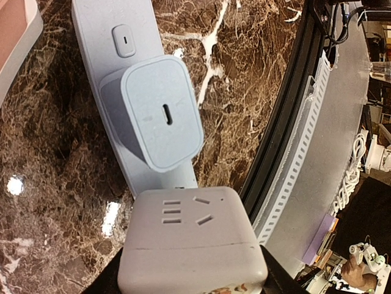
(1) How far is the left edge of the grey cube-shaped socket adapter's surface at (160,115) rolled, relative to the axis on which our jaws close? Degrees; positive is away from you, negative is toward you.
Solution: -34
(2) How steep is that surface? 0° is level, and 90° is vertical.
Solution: 1°.
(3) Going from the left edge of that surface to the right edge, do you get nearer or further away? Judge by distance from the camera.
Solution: Further away.
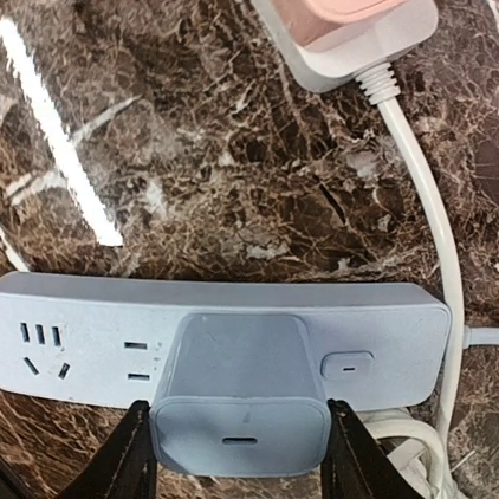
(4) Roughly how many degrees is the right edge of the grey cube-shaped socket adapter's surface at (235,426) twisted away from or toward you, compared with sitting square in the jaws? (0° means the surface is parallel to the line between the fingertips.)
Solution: 0°.
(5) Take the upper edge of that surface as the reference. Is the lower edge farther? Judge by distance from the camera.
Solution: Yes.
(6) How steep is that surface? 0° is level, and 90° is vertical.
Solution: 2°.
